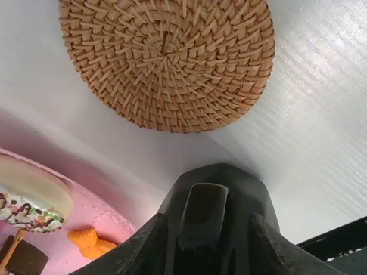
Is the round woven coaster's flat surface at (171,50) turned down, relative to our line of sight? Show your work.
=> Normal (right, down, forward): [-0.22, 0.66, -0.72]
Result: Yes
